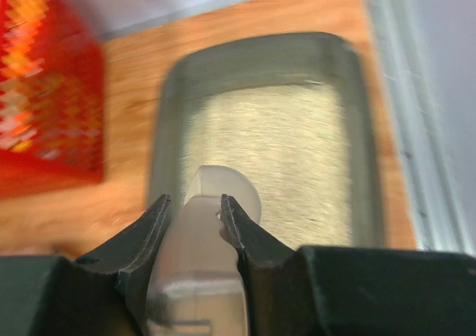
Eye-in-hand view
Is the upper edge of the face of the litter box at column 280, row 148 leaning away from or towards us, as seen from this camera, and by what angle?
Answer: away from us by 18 degrees
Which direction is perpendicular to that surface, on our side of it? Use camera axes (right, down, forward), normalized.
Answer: x=-0.17, y=-0.24, z=-0.95
